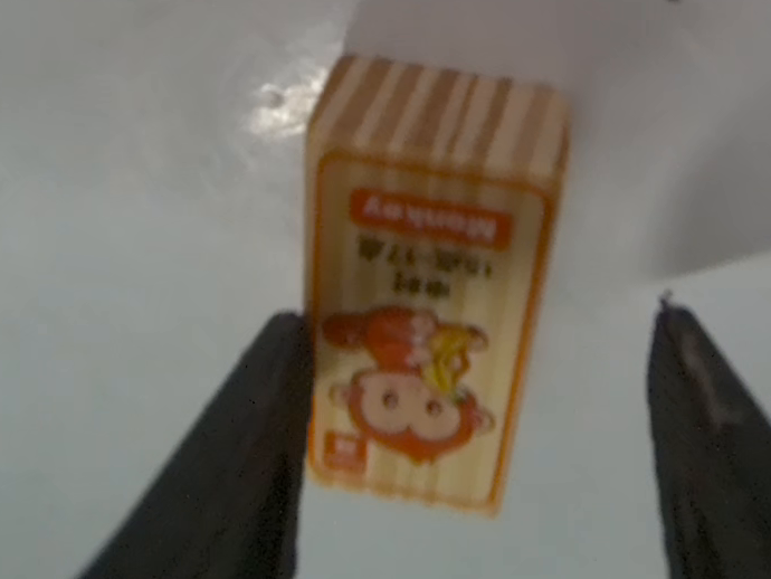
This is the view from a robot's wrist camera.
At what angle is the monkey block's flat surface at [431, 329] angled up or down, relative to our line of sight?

51 deg down.

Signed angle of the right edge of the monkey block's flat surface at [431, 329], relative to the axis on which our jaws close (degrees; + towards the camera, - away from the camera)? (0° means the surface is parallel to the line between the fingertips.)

5

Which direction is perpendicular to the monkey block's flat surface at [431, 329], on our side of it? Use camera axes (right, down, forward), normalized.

x=-0.17, y=0.74, z=-0.65

